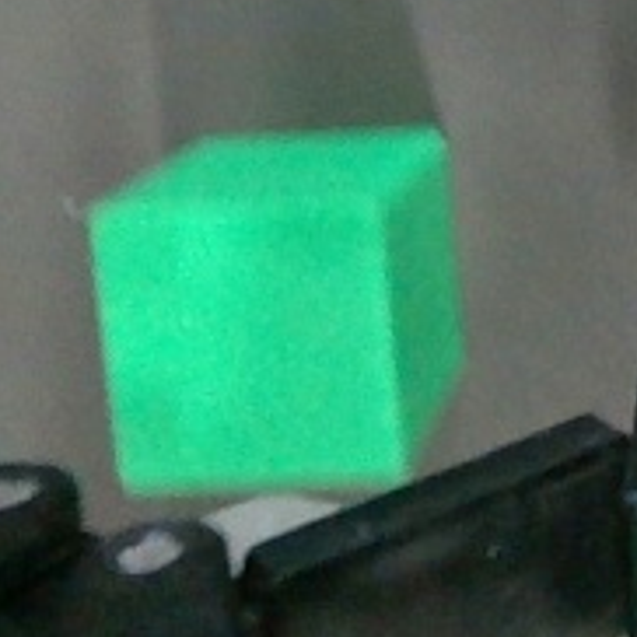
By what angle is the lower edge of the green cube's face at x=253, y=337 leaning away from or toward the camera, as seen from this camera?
Away by 19°.
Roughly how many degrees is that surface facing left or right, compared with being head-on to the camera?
Left by 20°.
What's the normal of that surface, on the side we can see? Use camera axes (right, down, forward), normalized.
(-0.29, 0.30, -0.91)
